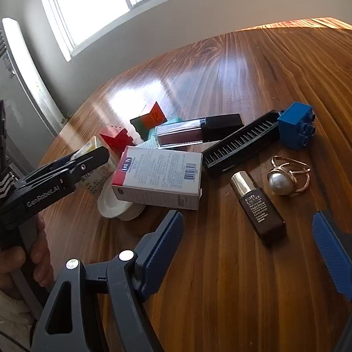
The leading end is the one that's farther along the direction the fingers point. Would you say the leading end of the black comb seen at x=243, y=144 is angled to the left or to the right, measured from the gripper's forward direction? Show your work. Ends: right x=282, y=118; left x=205, y=169
Axis, left to right (right, down, forward): [0.83, -0.56, -0.08]
Fingers: [0.32, -0.33, 0.89]
Result: To the right
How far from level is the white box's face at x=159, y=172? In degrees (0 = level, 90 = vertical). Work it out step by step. Normal (right, down, forward): [-0.06, -0.61, -0.79]
Up: [-0.46, -0.60, -0.65]
Result: 25 degrees
